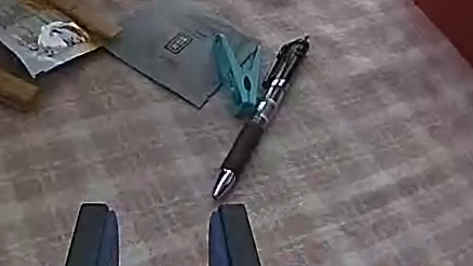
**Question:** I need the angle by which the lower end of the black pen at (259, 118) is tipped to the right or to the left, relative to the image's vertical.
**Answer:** 28° to the left

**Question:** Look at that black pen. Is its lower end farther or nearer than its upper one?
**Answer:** Nearer

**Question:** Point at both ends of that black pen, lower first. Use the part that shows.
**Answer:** (215, 200) and (302, 35)

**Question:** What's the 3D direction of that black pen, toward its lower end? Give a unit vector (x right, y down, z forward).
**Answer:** [-0.36, 0.64, -0.68]

